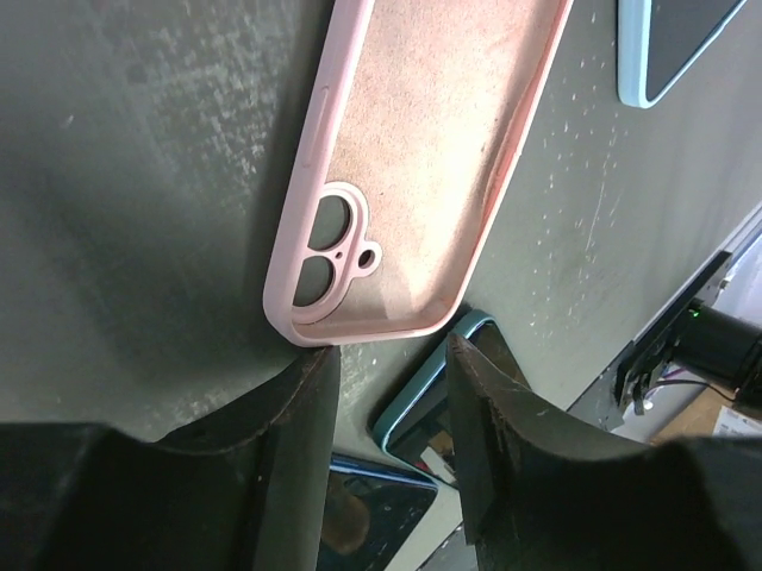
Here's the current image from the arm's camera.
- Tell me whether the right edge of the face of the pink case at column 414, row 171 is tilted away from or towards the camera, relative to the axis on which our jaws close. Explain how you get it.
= Normal (right, down, forward): [0.61, 0.41, -0.67]
Line between the fingertips: [1.00, 0.00, -0.03]
Result: away from the camera
